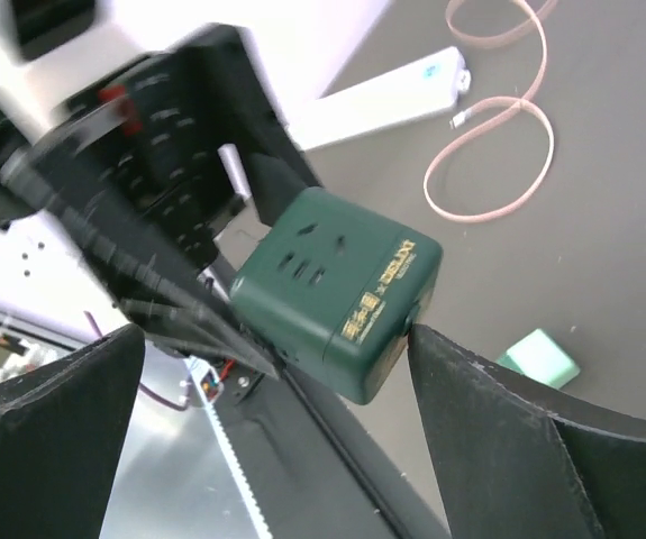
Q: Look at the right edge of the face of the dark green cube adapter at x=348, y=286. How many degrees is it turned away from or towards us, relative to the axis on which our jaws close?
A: 13° towards
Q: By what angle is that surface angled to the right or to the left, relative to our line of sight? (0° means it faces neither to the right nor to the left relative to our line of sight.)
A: 6° left
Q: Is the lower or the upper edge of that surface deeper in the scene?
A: Upper
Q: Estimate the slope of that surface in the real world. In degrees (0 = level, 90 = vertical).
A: 30°
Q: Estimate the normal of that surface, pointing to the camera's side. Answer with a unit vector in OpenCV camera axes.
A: (-0.14, -0.49, -0.86)
